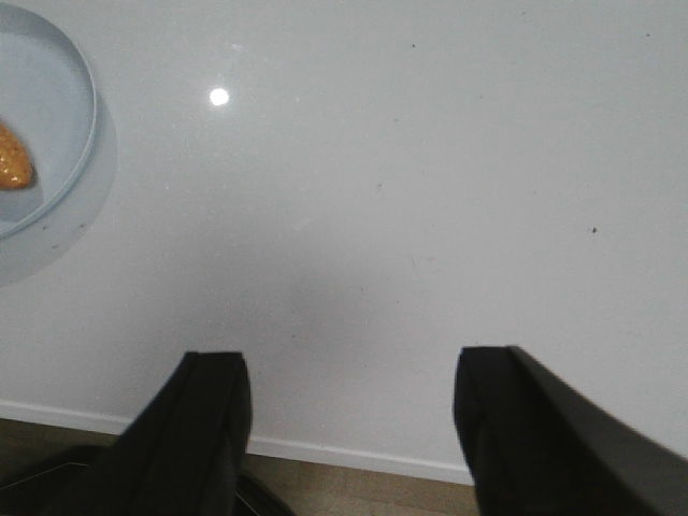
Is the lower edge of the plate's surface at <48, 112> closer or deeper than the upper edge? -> Closer
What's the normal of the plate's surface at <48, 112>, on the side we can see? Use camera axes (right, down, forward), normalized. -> (0.05, -0.25, -0.97)
